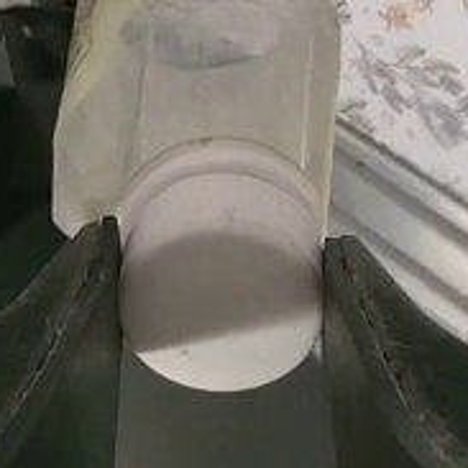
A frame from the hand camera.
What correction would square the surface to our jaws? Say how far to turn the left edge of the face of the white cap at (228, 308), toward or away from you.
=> Turn it away from me by 3 deg
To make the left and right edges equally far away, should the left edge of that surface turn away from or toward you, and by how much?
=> Turn it away from me by 3 deg
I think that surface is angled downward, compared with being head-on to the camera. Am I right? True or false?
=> True
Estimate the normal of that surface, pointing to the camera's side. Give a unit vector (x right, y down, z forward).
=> (0.05, 0.44, -0.90)
